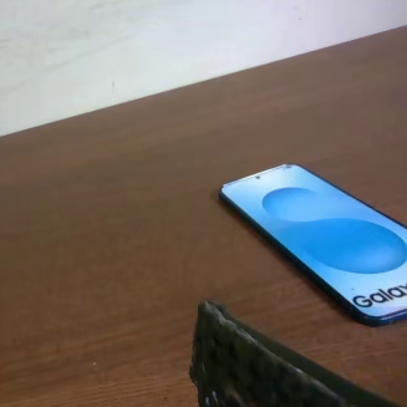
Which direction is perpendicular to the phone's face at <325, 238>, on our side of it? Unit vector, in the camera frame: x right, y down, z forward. (-0.06, -0.78, -0.62)
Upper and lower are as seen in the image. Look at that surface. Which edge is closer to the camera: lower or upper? The lower edge.
